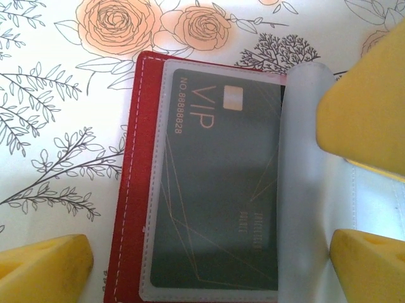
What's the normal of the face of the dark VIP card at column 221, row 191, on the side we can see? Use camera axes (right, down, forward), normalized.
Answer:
(0.12, -0.19, -0.97)
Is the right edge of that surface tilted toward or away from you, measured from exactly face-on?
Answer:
away
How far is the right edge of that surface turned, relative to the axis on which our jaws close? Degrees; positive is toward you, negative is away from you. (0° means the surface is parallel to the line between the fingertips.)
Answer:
-8
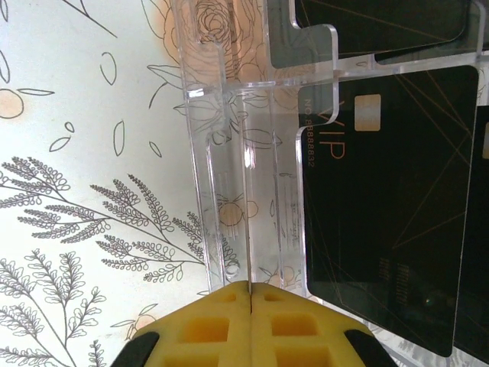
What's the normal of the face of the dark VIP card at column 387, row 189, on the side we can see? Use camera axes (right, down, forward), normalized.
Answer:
(-0.70, 0.27, -0.66)
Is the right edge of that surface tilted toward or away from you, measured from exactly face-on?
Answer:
toward
